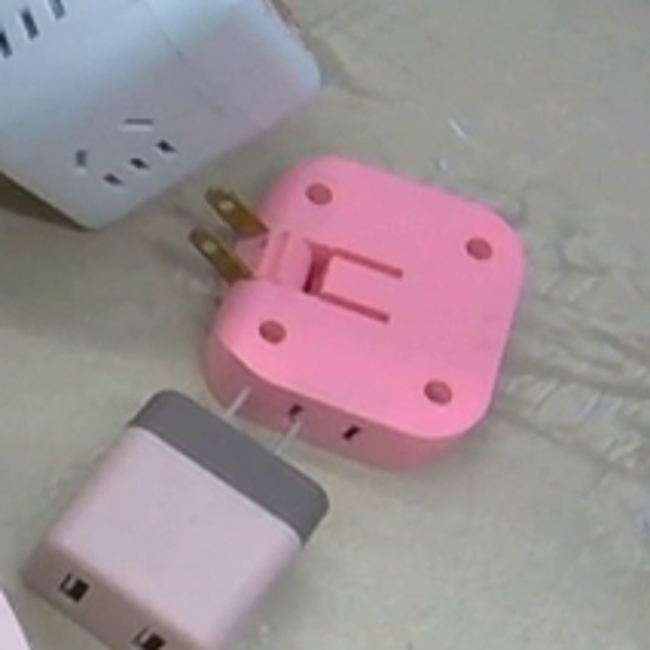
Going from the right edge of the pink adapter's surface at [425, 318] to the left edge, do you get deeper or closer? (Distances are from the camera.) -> closer
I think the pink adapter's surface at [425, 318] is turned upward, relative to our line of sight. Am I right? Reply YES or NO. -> YES
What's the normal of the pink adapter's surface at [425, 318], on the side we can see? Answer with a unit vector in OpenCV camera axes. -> [0.36, -0.52, -0.77]
